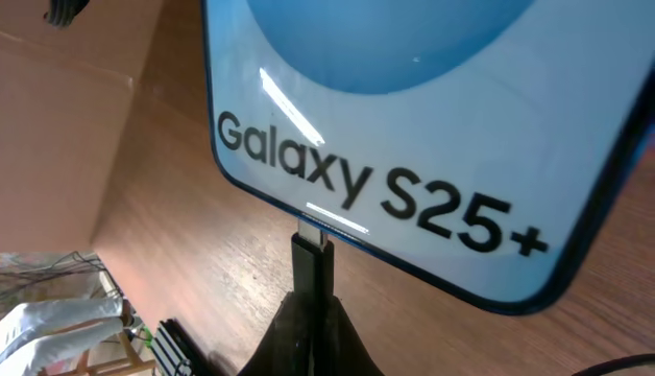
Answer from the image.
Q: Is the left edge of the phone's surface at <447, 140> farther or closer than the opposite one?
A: Farther
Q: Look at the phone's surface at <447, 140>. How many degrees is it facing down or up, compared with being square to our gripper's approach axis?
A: Up by 6°
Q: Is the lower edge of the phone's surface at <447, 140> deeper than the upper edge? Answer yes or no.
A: Yes
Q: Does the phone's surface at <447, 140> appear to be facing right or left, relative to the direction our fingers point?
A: Left
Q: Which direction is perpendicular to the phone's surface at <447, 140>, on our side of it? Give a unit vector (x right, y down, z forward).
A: x=-0.59, y=0.25, z=-0.76
